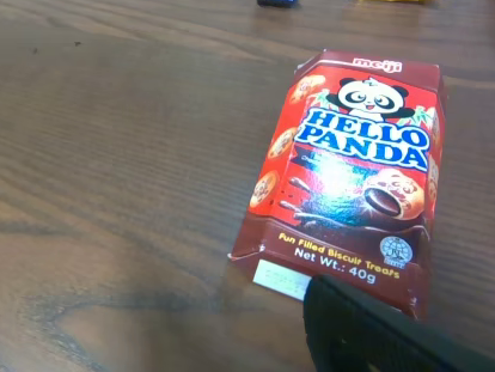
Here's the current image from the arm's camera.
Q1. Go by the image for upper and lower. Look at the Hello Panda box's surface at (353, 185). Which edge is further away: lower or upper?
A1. upper

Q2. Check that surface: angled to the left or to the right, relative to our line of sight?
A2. right

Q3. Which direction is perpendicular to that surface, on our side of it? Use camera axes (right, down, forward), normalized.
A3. (0.15, -0.50, -0.85)

